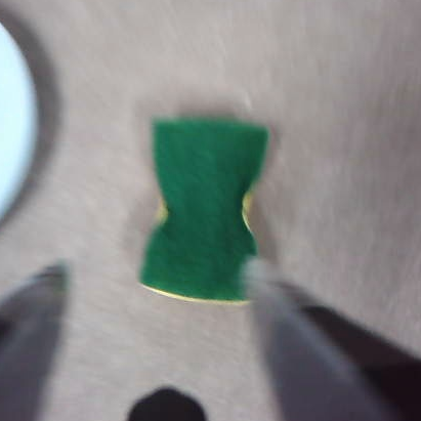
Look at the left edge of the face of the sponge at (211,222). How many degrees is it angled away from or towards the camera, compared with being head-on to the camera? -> away by 5 deg
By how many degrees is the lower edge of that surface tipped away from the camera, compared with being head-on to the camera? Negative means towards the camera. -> -1
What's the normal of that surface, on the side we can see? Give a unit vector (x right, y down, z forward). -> x=-0.09, y=-0.05, z=-0.99
